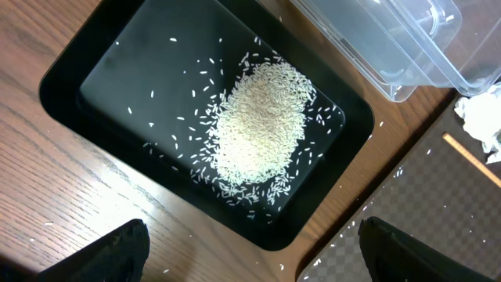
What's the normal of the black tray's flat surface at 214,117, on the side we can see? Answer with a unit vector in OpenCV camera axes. x=0.20, y=0.13, z=-0.97
